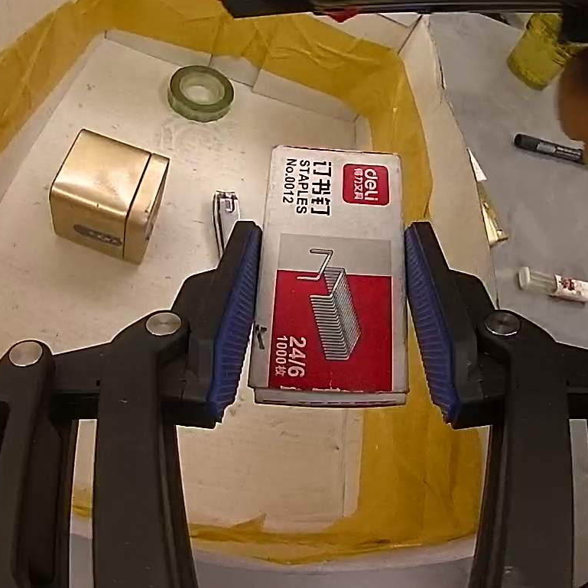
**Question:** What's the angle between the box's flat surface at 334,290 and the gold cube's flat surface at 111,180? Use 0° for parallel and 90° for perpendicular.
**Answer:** 21°

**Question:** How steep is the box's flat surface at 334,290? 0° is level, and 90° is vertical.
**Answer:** 21°

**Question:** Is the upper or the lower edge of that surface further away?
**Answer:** Upper

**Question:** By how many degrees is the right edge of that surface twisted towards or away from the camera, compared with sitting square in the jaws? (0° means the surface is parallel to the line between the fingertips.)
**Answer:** 5° away

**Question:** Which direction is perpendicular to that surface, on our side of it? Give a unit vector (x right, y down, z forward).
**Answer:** x=0.03, y=-0.22, z=-0.98

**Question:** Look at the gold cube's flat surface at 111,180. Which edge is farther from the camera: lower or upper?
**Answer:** Upper

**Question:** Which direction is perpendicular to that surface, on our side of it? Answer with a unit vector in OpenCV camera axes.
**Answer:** x=0.34, y=-0.37, z=-0.87

